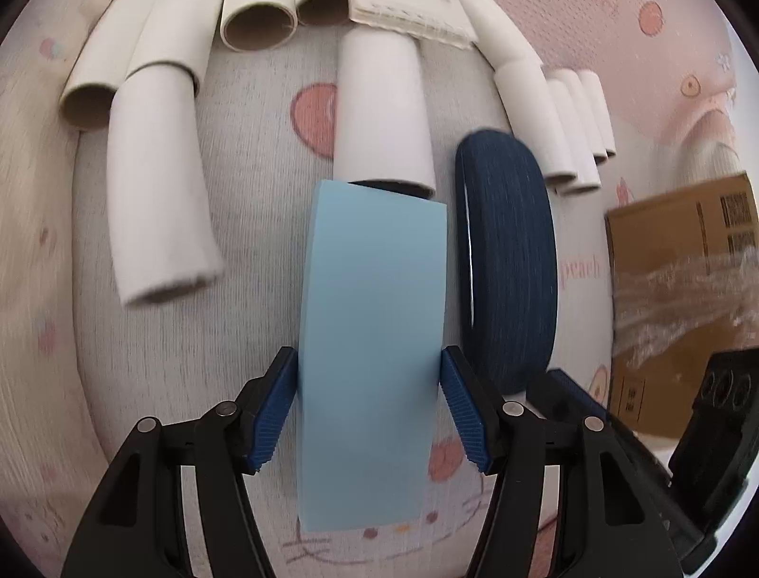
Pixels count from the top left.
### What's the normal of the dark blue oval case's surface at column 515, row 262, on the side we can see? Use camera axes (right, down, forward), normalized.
[0.29, -0.03, -0.96]

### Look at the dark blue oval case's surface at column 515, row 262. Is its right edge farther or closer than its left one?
Farther.

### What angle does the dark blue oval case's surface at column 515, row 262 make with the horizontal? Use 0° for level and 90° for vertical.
4°.

